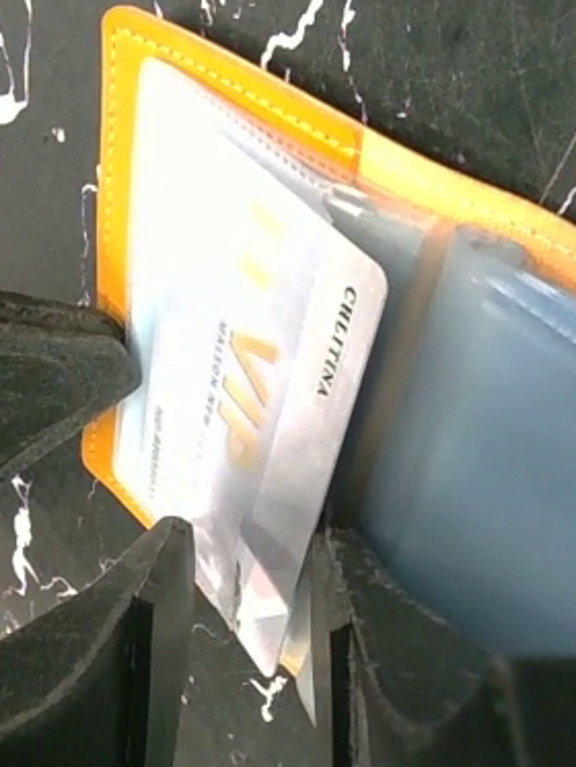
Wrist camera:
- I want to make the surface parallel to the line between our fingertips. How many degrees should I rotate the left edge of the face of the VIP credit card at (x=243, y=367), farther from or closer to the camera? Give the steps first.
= Normal (right, down, forward): (-0.79, 0.22, -0.58)
Line between the fingertips: (1.00, -0.01, 0.01)
Result: Turn it 52 degrees closer to the camera
